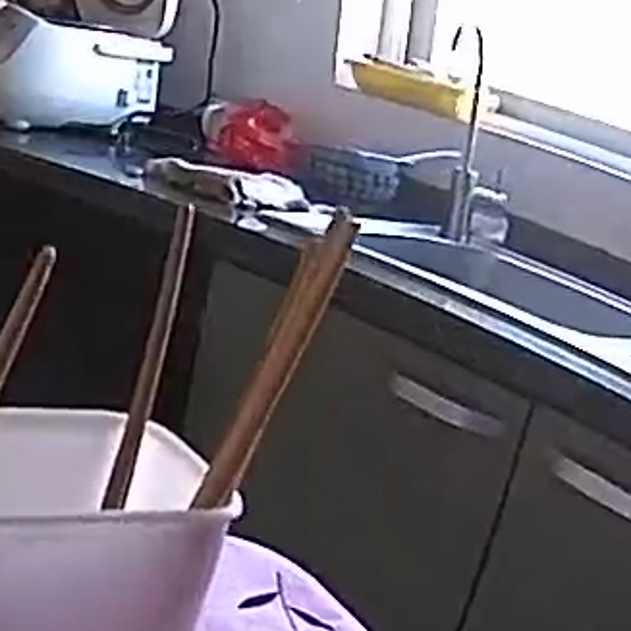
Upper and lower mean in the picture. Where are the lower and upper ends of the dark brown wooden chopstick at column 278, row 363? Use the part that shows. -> column 204, row 514 and column 346, row 210
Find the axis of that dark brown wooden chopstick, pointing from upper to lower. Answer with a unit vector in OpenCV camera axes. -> x=-0.44, y=0.88, z=0.16
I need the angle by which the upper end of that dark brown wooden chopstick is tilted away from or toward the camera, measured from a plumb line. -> Away from the camera by 3°.
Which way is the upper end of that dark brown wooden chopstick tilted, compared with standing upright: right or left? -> Right.
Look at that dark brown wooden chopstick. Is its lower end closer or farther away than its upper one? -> Farther away.
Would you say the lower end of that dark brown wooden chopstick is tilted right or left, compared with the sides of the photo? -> Left.
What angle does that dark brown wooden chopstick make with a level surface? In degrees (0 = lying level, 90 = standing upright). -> 77°.
